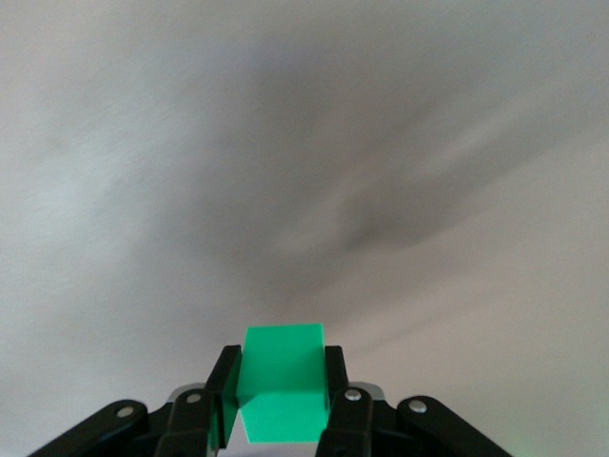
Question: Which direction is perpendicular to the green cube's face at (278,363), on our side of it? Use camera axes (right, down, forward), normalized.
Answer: [-0.02, -0.87, -0.50]

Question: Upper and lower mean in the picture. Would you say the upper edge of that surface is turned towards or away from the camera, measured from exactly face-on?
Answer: Away from the camera

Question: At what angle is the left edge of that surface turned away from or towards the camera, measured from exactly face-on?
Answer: Away from the camera by 5°

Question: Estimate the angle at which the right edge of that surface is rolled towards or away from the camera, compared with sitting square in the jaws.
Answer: Towards the camera by 1°

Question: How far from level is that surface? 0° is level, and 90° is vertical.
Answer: 84°

